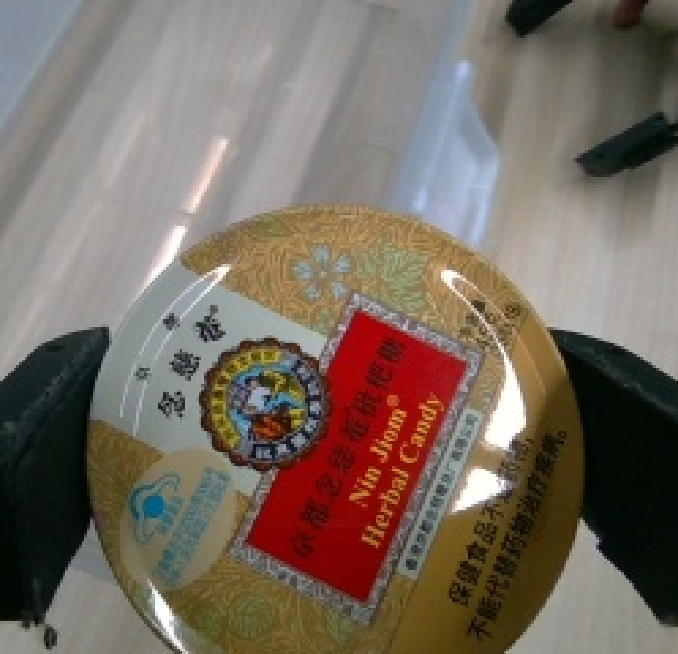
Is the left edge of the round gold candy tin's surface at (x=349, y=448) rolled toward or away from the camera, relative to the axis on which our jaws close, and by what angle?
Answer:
1 degree toward the camera.
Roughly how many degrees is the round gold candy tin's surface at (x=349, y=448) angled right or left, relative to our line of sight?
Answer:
8 degrees right.
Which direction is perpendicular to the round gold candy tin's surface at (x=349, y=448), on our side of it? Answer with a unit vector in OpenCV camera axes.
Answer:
(0.12, -0.14, -0.98)
